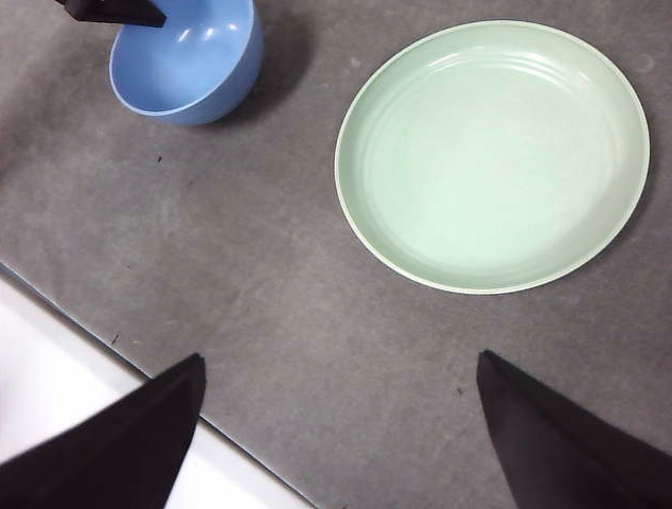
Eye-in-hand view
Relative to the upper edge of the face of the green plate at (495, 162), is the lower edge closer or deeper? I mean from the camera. closer
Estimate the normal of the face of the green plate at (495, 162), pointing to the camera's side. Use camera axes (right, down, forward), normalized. x=-0.27, y=-0.30, z=-0.92
